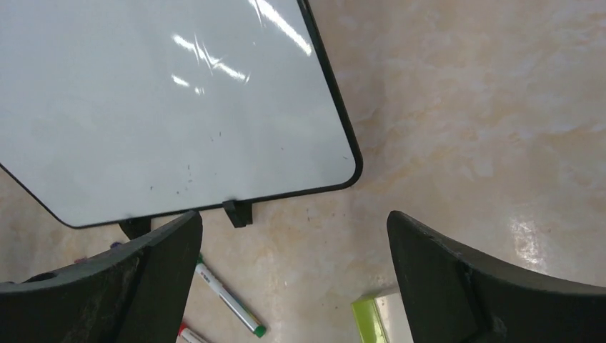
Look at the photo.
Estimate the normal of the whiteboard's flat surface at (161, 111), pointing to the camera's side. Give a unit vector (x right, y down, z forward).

[-0.24, 0.58, -0.78]

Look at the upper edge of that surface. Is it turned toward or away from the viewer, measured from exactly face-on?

Toward

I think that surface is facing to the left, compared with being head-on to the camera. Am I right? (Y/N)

Y

